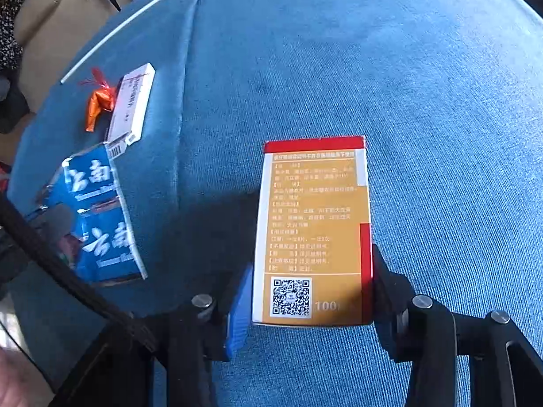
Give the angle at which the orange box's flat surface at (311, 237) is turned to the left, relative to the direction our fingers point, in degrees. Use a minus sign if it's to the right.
11

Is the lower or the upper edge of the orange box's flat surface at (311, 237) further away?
upper

